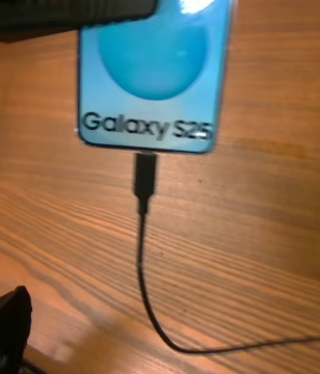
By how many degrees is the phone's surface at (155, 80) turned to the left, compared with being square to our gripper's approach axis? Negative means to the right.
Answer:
-7
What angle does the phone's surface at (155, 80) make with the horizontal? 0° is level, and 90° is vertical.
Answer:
42°
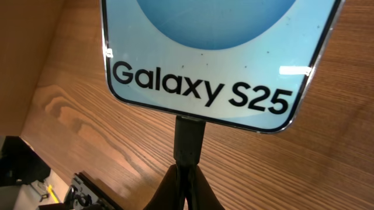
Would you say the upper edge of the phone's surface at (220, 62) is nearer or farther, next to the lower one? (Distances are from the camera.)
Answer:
nearer
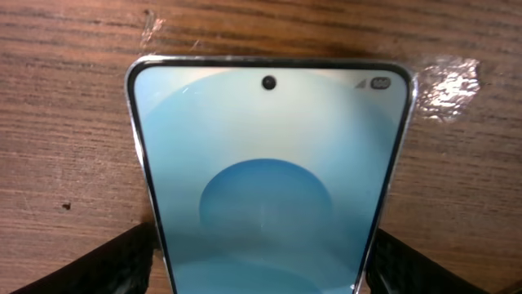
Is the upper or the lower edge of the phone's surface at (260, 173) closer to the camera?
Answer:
upper
